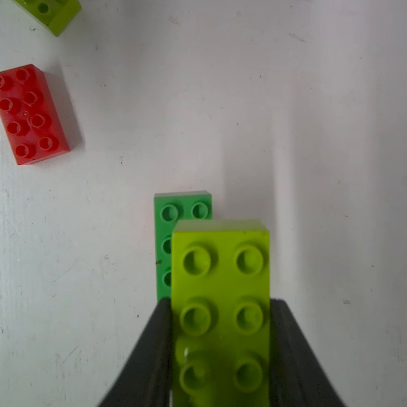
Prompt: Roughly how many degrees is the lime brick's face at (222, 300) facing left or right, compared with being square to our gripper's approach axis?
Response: right by 7 deg

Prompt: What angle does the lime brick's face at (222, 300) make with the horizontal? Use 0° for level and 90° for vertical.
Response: 7 deg

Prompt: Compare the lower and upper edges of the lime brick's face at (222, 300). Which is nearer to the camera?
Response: the upper edge

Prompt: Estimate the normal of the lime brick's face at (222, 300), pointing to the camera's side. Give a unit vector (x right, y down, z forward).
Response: [0.04, 0.13, -0.99]

